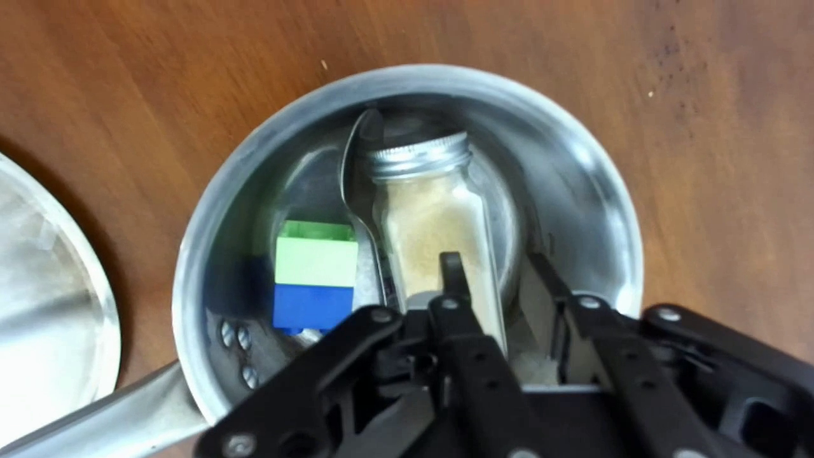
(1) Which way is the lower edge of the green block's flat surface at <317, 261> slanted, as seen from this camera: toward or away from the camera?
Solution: away
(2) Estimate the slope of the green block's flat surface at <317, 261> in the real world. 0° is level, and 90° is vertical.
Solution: 1 degree
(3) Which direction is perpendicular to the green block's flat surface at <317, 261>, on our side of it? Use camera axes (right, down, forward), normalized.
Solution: [0.17, 0.24, -0.96]
